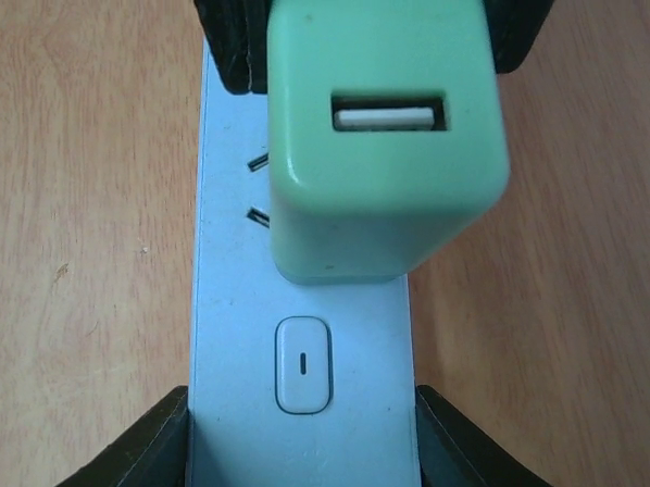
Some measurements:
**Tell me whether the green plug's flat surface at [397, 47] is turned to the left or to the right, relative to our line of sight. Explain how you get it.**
Normal (right, down, forward): [0.09, -0.23, -0.97]
Result: Right.

